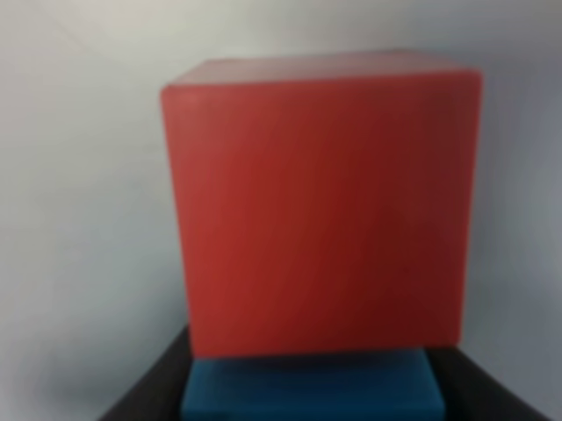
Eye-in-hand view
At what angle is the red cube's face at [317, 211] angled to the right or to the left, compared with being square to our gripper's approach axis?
2° to the right
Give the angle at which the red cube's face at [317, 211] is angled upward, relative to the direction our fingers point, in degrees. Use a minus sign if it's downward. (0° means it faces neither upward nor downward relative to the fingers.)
2
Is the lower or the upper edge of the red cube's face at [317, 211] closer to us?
The upper edge
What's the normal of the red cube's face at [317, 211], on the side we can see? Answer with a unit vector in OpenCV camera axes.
x=0.05, y=0.35, z=-0.94
